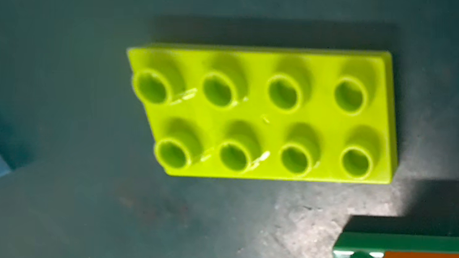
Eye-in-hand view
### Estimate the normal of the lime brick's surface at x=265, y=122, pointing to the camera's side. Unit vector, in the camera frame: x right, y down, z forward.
(-0.49, 0.27, -0.83)

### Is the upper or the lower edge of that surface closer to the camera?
Upper.

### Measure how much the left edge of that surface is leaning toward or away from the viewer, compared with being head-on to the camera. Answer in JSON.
{"direction": "away", "degrees": 27}

